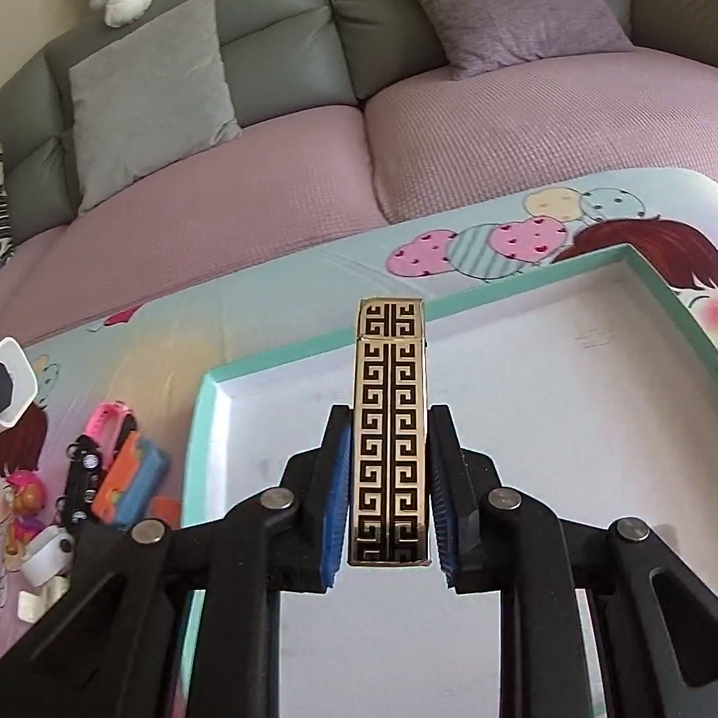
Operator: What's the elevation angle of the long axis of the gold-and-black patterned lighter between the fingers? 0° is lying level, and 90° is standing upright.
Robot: 8°
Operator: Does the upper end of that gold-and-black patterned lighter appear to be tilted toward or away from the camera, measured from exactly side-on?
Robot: Away
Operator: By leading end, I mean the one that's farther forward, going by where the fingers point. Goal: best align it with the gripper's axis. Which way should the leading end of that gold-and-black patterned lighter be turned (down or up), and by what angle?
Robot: Turn it down by 38°
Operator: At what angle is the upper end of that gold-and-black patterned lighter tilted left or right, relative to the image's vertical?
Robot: Right by 1°
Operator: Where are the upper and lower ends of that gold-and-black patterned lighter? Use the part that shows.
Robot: column 392, row 297 and column 386, row 567
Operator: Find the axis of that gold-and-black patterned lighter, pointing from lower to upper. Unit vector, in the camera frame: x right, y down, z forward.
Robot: (0.06, -0.87, 0.49)
